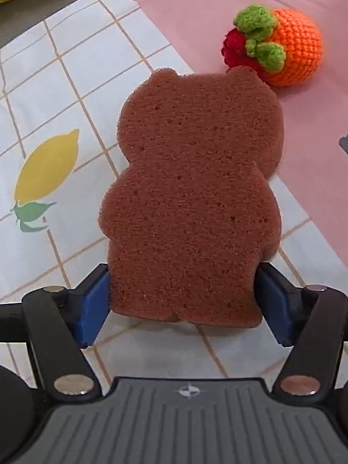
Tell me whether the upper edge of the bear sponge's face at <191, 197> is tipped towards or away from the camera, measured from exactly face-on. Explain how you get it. Normal (right, down, forward): x=-0.19, y=-0.31, z=-0.93
Result: away
